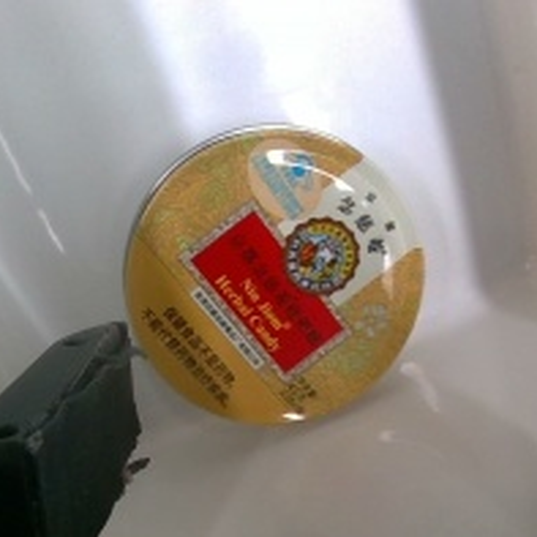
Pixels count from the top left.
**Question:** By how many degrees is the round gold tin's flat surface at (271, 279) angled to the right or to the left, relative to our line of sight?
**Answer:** 9° right

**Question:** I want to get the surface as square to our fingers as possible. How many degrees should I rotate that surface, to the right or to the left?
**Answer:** Turn it 10° left

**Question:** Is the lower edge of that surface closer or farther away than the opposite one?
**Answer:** Farther away

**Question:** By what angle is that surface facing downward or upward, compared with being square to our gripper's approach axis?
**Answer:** 1° down

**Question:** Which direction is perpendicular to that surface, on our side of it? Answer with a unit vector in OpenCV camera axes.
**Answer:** (0.14, 0.22, -0.97)

